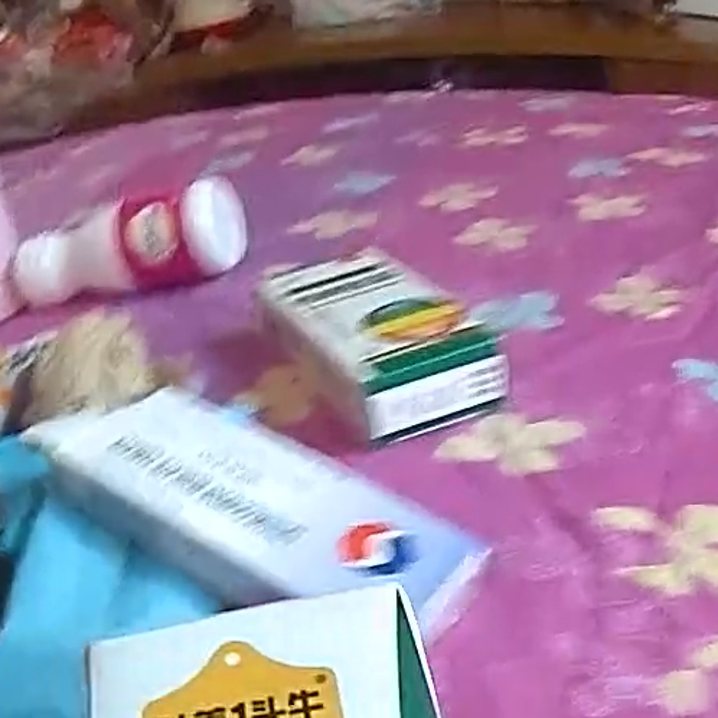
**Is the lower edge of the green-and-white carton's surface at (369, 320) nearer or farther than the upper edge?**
nearer

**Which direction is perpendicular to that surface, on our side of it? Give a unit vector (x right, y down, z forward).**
x=-0.15, y=-0.86, z=-0.49

